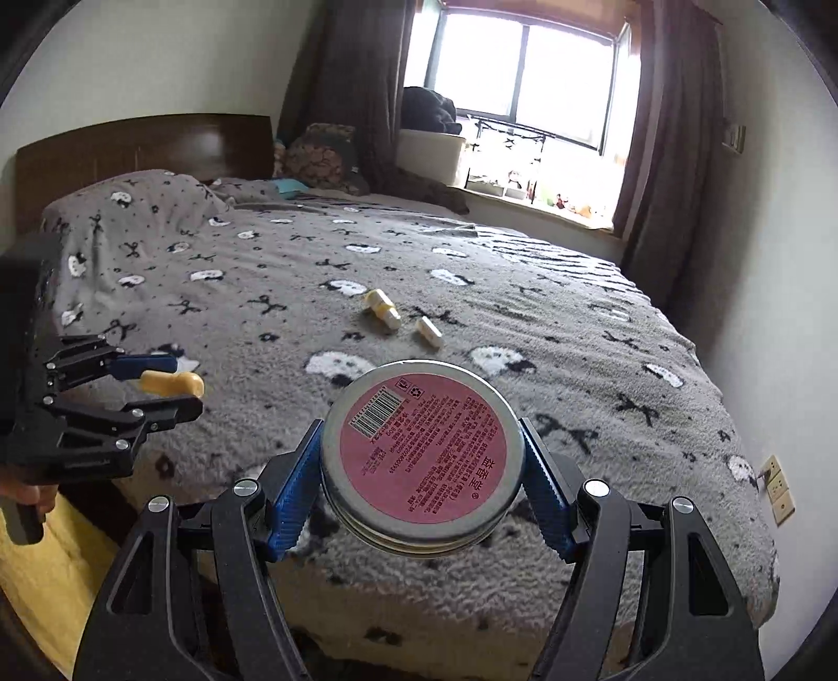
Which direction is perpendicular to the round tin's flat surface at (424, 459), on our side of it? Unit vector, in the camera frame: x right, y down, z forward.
(0.11, -0.62, -0.77)
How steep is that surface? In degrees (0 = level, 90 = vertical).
19 degrees
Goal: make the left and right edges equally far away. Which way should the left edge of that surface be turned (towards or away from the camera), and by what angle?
turn it away from the camera by 7 degrees
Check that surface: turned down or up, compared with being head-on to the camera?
up
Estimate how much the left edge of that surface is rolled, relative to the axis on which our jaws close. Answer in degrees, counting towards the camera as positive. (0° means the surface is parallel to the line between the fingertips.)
6
